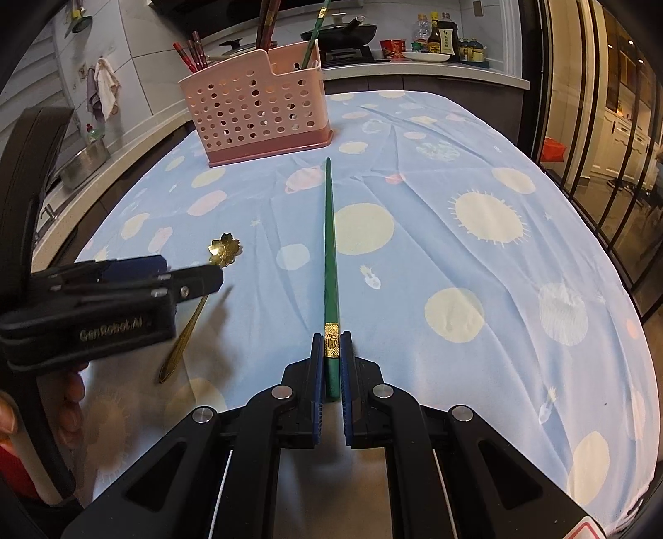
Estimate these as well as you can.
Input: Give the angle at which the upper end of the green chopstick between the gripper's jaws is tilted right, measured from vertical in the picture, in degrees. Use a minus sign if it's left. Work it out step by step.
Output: Ends: upper x=328, y=157; lower x=333, y=399
Result: -1
